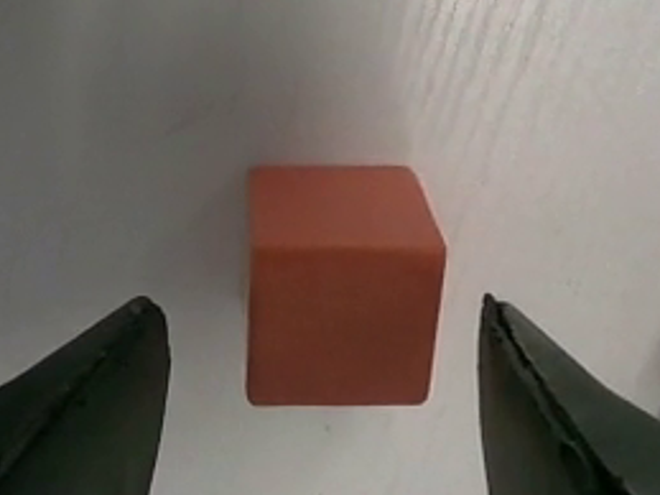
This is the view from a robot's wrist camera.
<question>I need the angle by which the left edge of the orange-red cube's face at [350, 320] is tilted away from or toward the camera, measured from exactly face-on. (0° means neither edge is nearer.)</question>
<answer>Toward the camera by 2 degrees</answer>
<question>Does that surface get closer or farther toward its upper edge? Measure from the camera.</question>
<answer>Closer</answer>
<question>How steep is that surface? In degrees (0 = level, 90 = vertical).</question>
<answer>6 degrees</answer>
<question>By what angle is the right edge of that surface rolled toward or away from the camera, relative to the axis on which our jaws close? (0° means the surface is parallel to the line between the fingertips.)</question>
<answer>Away from the camera by 3 degrees</answer>
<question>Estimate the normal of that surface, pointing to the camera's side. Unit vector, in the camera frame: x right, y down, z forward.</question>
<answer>x=0.01, y=0.42, z=-0.91</answer>
